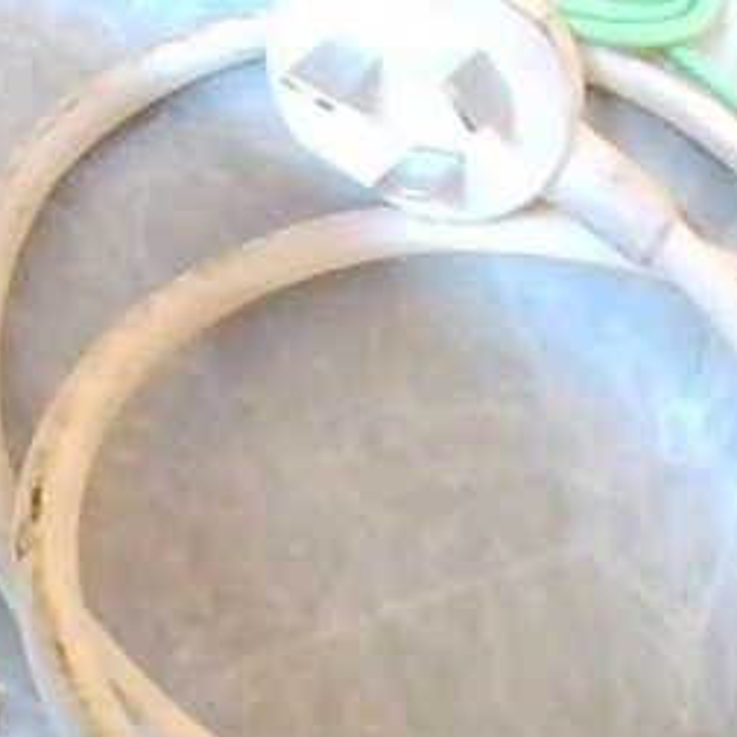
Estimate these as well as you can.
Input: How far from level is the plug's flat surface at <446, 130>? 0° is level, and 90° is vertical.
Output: 54°
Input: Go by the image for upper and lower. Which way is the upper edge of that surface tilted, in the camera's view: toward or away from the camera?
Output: toward
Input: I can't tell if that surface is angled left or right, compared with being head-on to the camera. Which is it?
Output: left
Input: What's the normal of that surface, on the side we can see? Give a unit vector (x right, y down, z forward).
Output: [-0.40, 0.42, -0.82]
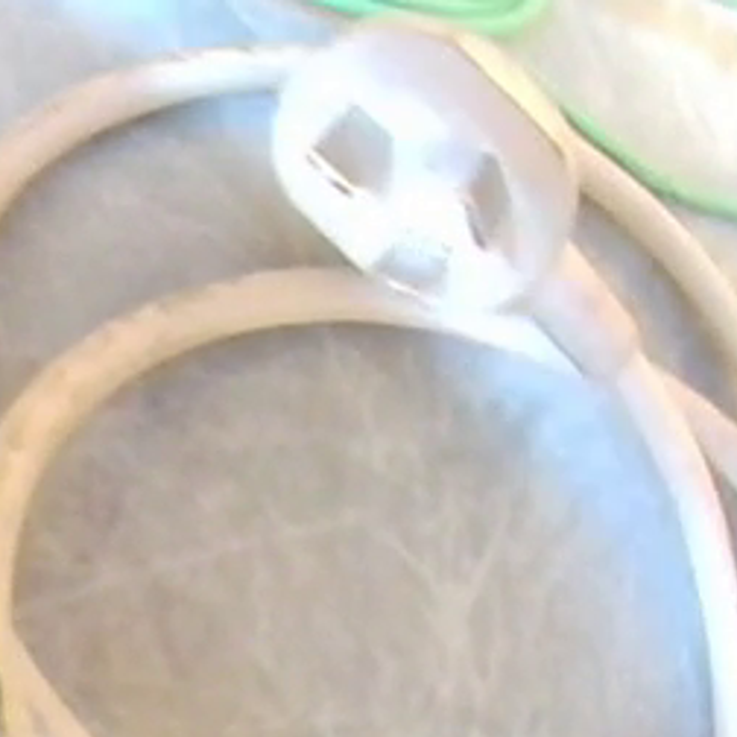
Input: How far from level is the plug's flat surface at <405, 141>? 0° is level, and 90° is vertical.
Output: 35°
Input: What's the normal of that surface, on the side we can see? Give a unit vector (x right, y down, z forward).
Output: [-0.22, 0.08, -0.97]
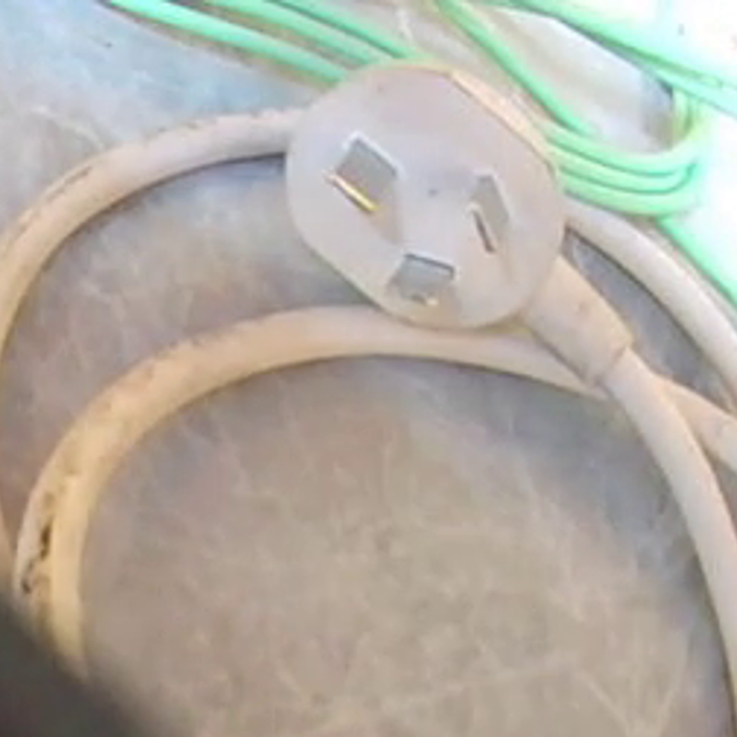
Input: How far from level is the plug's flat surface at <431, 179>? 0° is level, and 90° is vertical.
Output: 44°
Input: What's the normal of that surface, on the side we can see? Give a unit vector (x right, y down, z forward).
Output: [-0.18, 0.17, -0.97]
